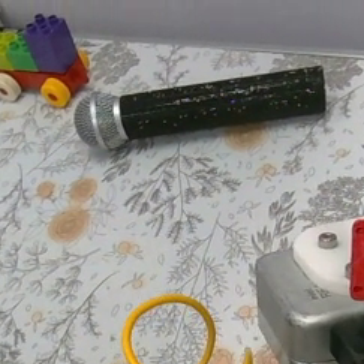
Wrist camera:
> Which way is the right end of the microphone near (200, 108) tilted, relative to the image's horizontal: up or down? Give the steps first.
Ends: right (324, 88); left (75, 129)
Result: up
